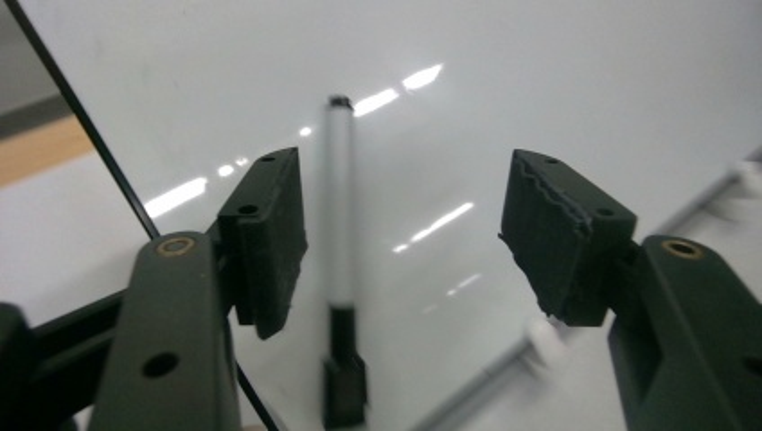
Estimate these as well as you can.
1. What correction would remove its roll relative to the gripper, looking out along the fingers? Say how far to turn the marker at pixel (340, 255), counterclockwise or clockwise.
turn it 1° clockwise
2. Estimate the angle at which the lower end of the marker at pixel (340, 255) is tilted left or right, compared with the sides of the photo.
1° right
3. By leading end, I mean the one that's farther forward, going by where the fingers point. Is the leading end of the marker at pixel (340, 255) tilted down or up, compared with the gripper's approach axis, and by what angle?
72° up
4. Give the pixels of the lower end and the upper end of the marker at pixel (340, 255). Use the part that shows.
(344, 427) and (337, 96)
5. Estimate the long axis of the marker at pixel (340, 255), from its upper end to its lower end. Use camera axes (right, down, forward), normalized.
[0.02, 1.00, -0.01]
